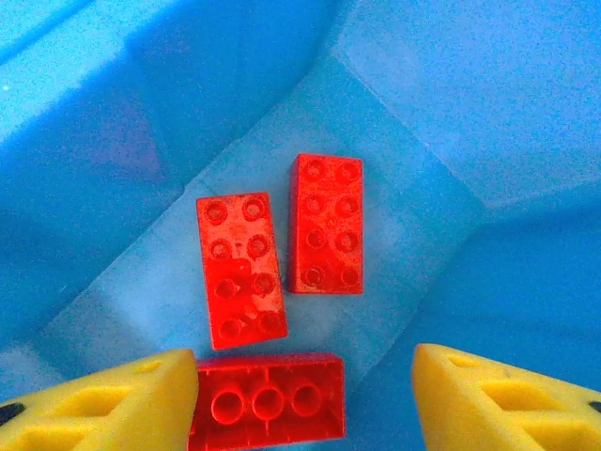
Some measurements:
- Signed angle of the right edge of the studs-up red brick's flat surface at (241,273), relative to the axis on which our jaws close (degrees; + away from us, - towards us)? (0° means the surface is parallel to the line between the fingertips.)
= 15
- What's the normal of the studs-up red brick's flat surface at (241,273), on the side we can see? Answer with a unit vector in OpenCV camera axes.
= [0.25, -0.11, -0.96]
